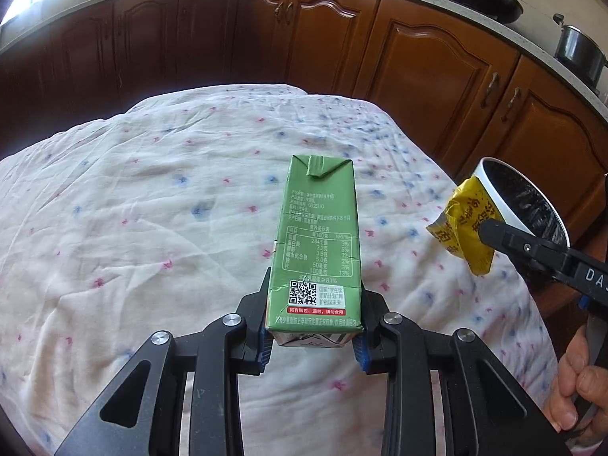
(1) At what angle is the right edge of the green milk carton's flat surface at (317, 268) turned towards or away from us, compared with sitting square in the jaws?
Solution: 5 degrees away
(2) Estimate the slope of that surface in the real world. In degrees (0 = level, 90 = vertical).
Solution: 7 degrees
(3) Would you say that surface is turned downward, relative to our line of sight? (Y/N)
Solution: N
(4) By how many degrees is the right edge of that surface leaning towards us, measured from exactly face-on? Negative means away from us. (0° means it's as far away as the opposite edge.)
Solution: -8
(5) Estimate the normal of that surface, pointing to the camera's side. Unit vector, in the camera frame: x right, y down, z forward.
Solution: x=0.08, y=-0.54, z=-0.84
